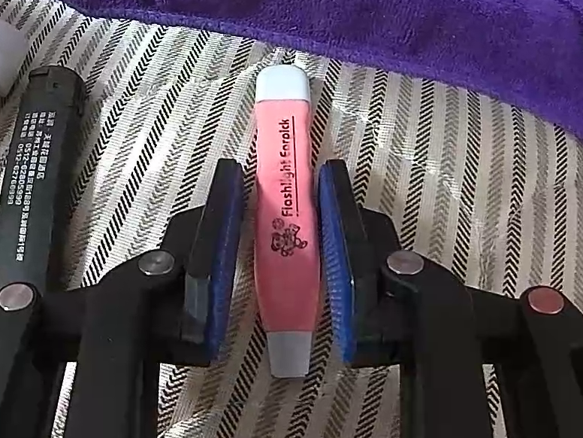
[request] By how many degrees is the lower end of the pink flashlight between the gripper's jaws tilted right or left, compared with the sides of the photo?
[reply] 2 deg right.
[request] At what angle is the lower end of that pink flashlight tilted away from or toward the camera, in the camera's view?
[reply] 14 deg toward.
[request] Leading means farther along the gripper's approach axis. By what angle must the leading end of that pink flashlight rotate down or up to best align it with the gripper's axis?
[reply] Turn it 42 deg down.
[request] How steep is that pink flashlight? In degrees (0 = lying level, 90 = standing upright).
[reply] 5 deg.
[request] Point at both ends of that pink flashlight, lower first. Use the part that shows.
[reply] (290,378) and (281,65)
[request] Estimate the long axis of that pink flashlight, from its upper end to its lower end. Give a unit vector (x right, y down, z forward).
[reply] [0.03, 0.97, -0.22]
